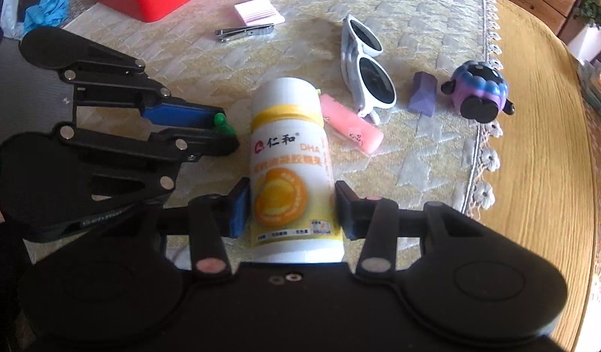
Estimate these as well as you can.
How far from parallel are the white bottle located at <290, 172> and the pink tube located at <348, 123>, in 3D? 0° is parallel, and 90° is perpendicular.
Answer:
41°
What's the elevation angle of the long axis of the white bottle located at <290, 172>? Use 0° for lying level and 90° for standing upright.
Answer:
2°
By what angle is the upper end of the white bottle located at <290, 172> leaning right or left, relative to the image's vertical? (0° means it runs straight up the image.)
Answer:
Left by 4°
